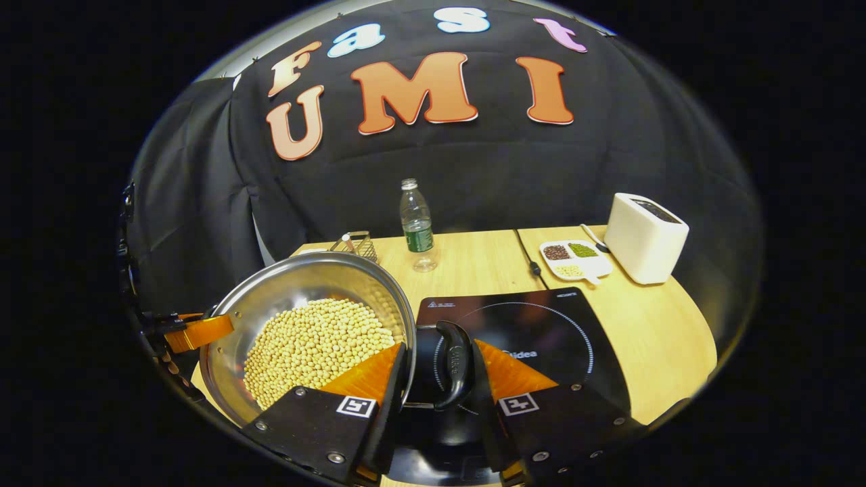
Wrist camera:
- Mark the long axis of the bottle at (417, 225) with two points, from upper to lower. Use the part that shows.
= (408, 178) and (427, 271)
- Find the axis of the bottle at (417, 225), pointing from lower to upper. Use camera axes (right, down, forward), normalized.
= x=-0.15, y=-0.93, z=-0.32
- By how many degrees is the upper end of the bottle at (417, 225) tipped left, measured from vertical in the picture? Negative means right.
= 11
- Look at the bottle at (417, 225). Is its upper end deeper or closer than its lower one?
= Closer
